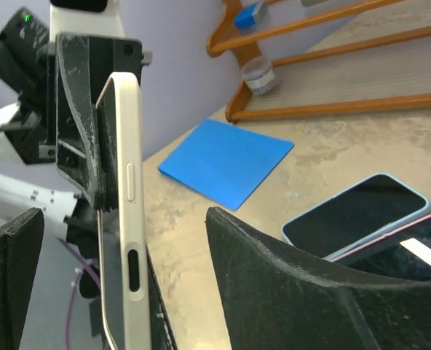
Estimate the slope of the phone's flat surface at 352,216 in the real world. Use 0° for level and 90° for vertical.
2°.
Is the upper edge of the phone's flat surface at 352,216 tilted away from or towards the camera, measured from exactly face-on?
Away.
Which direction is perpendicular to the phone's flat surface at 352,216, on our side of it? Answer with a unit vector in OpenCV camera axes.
x=-0.40, y=-0.66, z=-0.63
